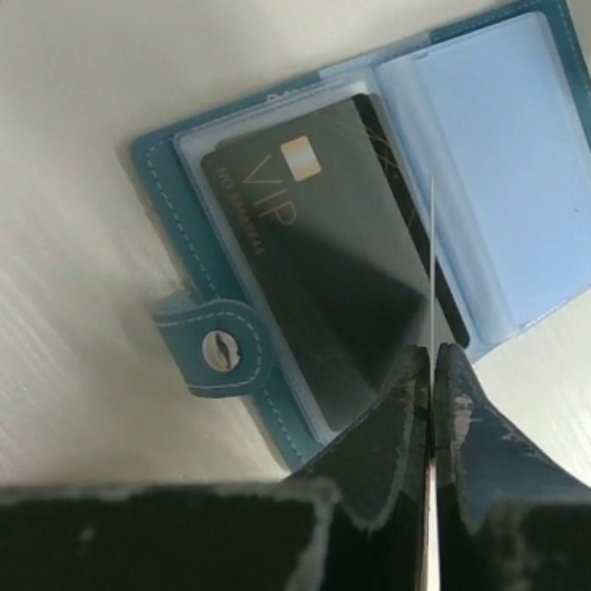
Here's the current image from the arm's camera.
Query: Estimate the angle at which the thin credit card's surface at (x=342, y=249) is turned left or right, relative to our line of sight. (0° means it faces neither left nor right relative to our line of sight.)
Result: right by 23°
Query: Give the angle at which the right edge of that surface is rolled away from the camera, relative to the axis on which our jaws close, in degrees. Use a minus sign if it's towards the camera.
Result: 31
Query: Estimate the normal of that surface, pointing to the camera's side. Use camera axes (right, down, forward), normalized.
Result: (0.33, 0.04, -0.94)
